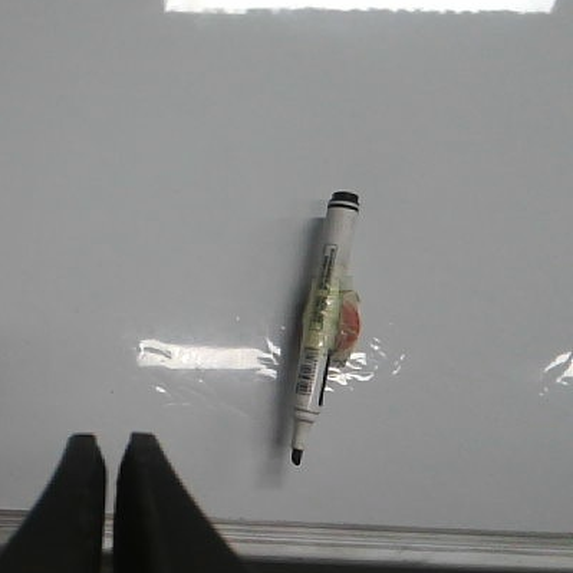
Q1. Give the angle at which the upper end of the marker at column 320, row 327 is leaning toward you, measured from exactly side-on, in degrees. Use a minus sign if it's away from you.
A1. -7

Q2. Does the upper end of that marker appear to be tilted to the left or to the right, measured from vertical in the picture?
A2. Right

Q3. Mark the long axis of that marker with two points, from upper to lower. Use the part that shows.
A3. column 342, row 191 and column 298, row 465

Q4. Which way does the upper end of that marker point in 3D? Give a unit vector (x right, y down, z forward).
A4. (0.16, -0.97, 0.17)

